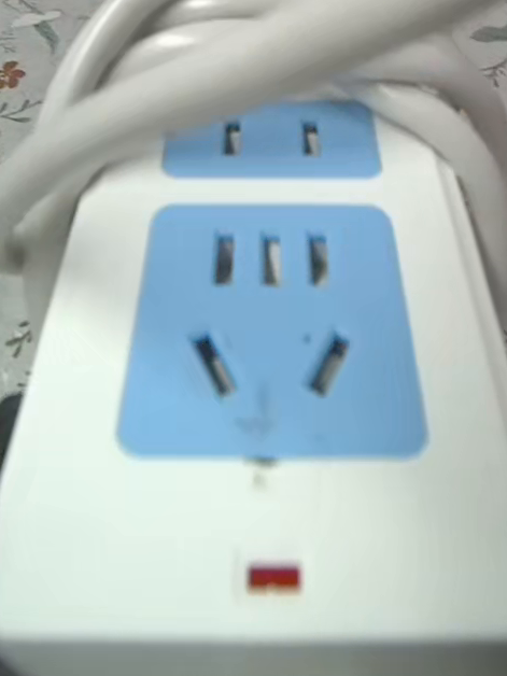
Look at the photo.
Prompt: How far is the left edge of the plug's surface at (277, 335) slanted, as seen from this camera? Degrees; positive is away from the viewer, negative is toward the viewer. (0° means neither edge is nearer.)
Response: -3

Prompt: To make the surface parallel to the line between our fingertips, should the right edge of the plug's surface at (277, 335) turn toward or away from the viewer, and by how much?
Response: turn it toward the viewer by 2°

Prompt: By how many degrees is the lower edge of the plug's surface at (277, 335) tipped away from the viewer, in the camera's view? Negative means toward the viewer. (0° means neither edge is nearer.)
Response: -32

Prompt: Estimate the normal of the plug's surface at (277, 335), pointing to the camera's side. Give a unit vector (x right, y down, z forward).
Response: x=0.01, y=-0.52, z=-0.85

